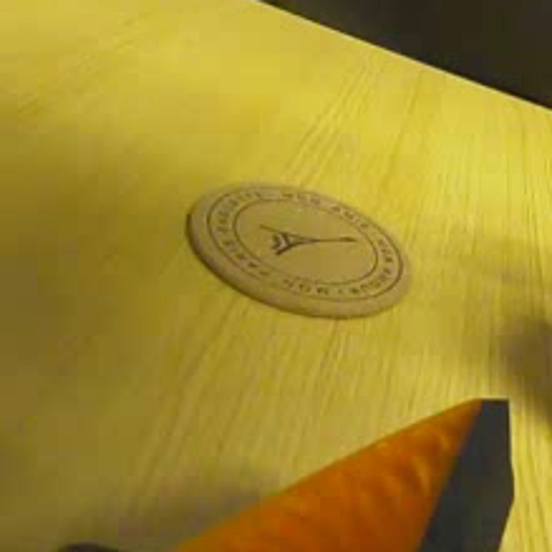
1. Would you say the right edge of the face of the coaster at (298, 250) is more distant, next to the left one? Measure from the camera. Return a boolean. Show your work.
Normal (right, down, forward): x=0.25, y=-0.76, z=-0.59
Result: True
